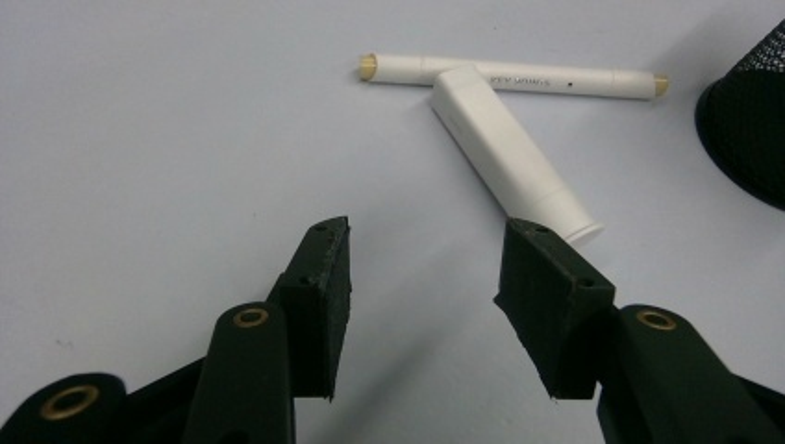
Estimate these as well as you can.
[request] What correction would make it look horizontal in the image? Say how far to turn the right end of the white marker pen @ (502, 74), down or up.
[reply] Turn it 5° up
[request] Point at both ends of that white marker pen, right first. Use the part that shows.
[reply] (666, 89) and (360, 62)
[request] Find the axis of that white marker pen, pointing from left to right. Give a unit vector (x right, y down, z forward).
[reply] (1.00, 0.07, 0.04)
